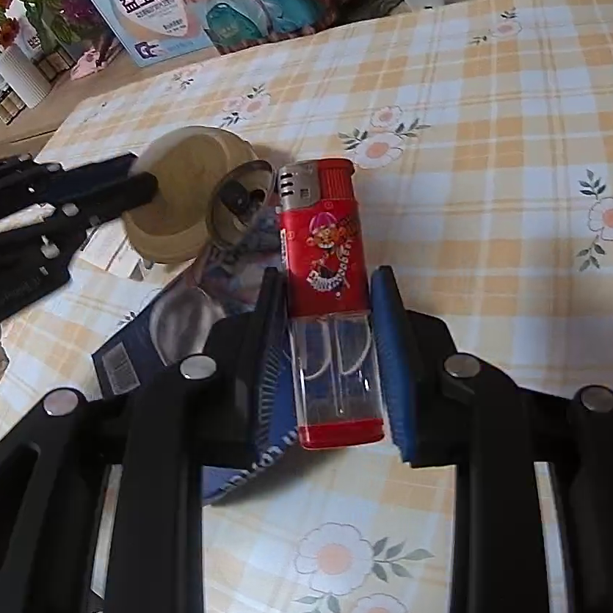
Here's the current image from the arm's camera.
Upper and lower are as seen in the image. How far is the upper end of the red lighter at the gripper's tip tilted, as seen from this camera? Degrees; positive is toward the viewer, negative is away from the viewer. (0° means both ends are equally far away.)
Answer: -7
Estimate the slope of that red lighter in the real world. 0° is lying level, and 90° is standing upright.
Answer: 24°
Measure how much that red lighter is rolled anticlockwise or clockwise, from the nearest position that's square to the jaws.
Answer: 7° anticlockwise
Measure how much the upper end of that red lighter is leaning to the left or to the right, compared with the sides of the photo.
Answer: 6° left
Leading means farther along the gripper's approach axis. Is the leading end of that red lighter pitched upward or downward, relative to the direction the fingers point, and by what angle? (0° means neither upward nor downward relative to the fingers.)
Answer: 52° up
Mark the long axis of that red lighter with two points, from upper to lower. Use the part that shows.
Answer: [313, 160] and [341, 446]
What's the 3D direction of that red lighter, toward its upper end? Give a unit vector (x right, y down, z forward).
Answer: x=-0.08, y=-0.99, z=0.11
